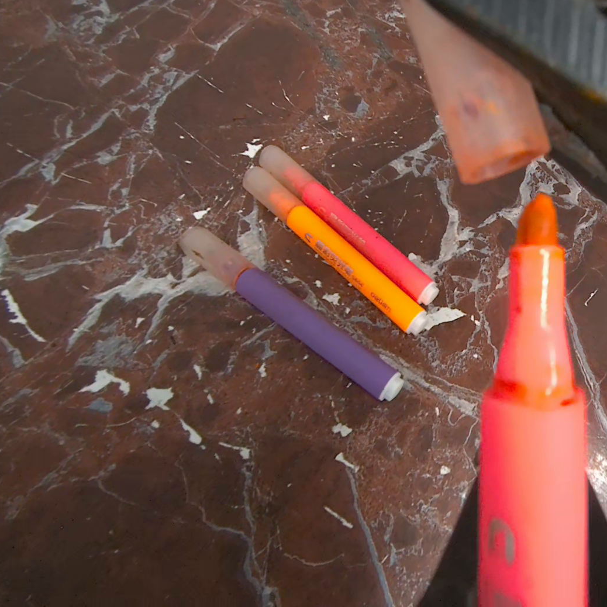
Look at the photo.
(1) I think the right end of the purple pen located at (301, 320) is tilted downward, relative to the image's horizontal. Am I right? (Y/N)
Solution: Y
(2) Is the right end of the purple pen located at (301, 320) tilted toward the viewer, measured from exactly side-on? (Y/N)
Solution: Y
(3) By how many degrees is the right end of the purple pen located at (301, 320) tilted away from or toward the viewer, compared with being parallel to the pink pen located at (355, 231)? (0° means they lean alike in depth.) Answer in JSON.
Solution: {"direction": "away", "degrees": 1}
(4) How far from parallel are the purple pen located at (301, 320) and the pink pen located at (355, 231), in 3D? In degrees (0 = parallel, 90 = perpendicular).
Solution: 4 degrees.
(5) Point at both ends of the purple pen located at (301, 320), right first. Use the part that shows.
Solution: (397, 394) and (185, 231)
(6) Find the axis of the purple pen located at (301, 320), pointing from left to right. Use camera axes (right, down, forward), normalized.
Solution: (0.71, 0.59, -0.38)
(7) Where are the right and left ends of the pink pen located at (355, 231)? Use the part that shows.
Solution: (434, 299) and (261, 150)
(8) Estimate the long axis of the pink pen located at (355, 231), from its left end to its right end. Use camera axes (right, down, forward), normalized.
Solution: (0.66, 0.64, -0.40)
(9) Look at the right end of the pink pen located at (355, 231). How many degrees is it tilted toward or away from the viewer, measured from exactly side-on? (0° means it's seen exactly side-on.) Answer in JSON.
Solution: {"direction": "toward", "degrees": 27}
